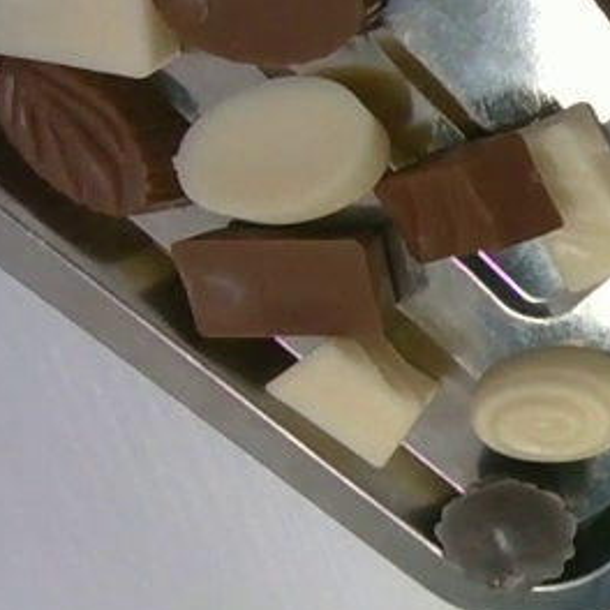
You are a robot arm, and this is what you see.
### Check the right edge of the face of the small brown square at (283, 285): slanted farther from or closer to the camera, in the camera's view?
Closer to the camera

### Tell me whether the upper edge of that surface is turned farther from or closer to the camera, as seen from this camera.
Closer to the camera

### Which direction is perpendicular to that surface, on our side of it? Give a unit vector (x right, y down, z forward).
(-0.38, 0.36, -0.85)

